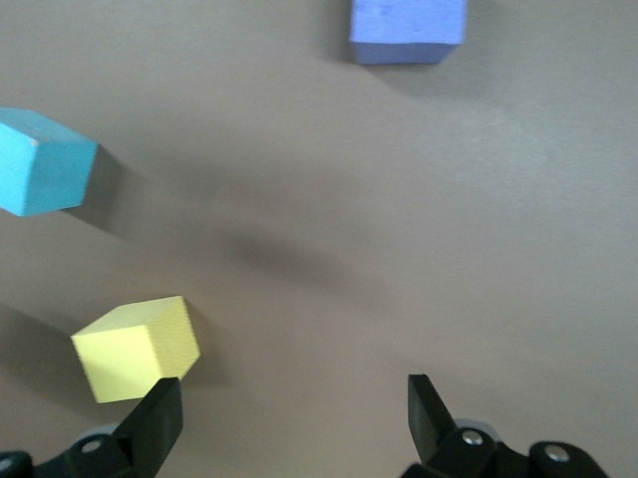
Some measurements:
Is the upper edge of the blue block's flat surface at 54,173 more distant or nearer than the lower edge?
Nearer

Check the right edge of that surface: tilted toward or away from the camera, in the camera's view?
Away

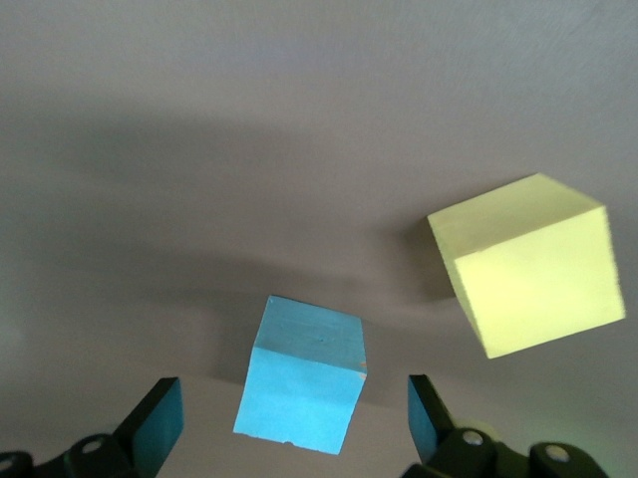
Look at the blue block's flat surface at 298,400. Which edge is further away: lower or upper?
Lower

